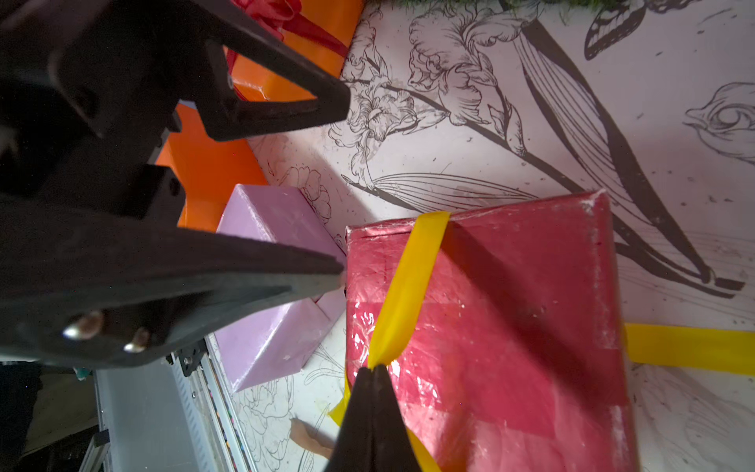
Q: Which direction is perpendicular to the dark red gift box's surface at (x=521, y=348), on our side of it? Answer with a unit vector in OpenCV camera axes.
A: (-0.52, -0.09, -0.85)
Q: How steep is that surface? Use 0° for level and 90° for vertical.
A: 2°
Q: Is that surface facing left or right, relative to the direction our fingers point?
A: left
